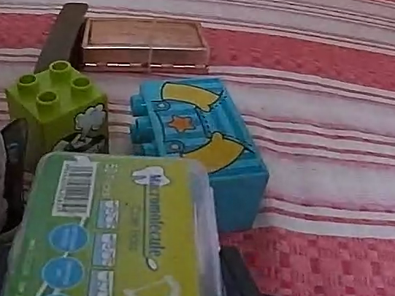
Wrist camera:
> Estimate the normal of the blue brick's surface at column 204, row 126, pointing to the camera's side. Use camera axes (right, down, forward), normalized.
(0.11, -0.74, -0.66)
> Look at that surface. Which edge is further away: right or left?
Right.
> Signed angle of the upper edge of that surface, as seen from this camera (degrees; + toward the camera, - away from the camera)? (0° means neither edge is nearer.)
-51
